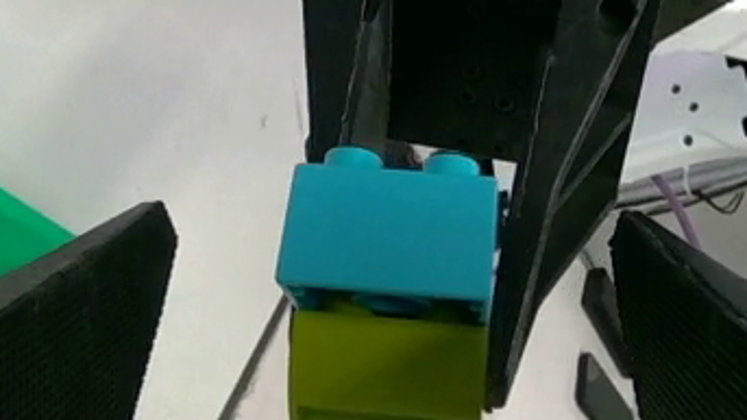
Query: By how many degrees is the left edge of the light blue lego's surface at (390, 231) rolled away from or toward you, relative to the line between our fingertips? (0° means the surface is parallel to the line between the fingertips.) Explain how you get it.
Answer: Normal (right, down, forward): [-0.10, -0.34, -0.94]
Line between the fingertips: [1.00, 0.01, -0.06]
Result: 3 deg away from me
